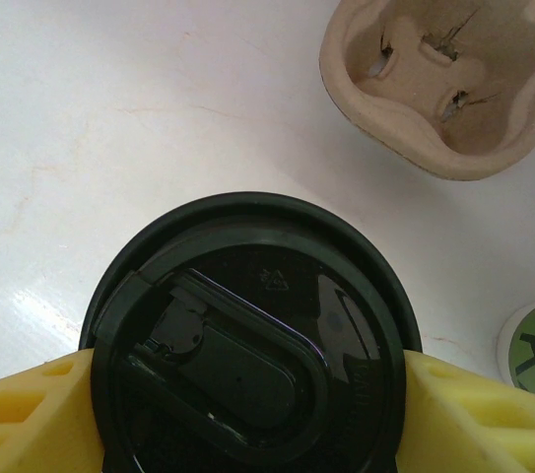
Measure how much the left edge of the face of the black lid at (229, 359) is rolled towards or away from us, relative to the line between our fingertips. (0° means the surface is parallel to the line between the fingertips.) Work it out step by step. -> Normal (right, down, forward): x=0.05, y=-0.10, z=-0.99
Line between the fingertips: x=1.00, y=0.01, z=0.05
Result: 0°.
